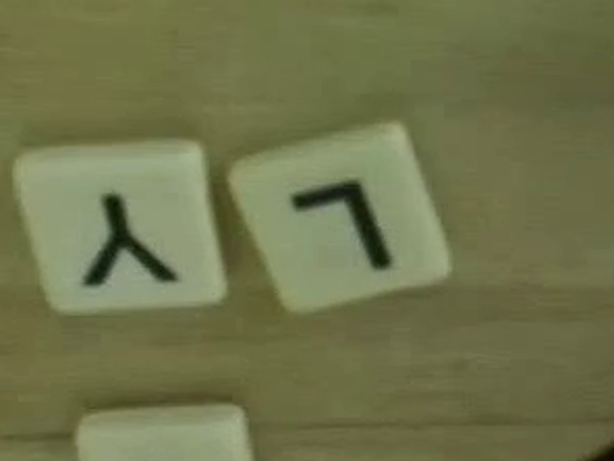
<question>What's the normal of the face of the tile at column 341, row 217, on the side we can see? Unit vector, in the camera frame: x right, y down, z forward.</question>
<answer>x=-0.09, y=0.52, z=-0.85</answer>
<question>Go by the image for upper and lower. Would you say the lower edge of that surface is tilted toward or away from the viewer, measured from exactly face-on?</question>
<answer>away</answer>
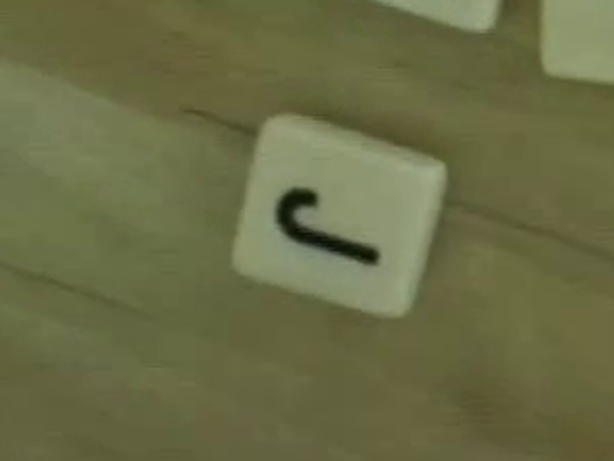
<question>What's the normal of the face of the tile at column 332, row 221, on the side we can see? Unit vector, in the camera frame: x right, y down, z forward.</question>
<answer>x=-0.41, y=0.30, z=-0.86</answer>
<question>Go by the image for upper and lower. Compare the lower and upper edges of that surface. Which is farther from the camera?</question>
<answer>lower</answer>
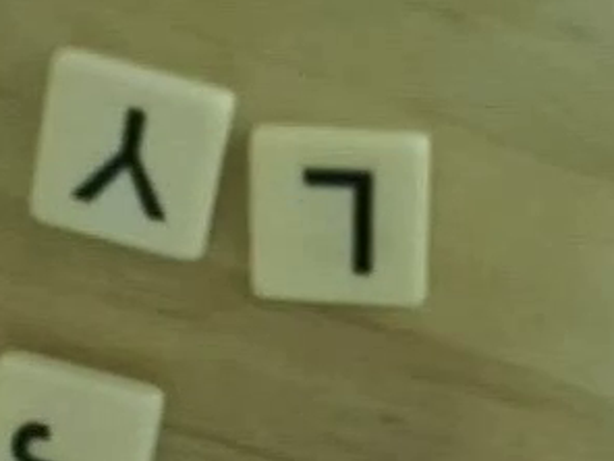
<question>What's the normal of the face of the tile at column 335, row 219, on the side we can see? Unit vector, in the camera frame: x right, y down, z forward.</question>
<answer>x=-0.13, y=0.23, z=-0.96</answer>
